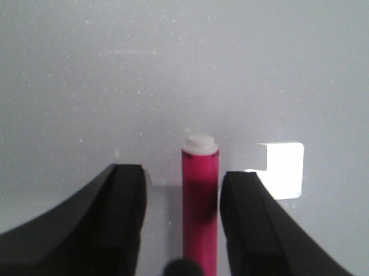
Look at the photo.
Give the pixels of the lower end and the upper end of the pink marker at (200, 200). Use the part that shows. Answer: (199, 275) and (200, 134)
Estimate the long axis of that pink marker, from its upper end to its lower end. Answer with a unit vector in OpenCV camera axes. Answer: x=0.00, y=0.97, z=0.24
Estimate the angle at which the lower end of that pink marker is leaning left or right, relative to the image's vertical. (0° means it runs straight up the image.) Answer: 0 degrees
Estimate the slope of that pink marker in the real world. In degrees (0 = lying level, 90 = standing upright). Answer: 0 degrees
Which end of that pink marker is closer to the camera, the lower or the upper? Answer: upper
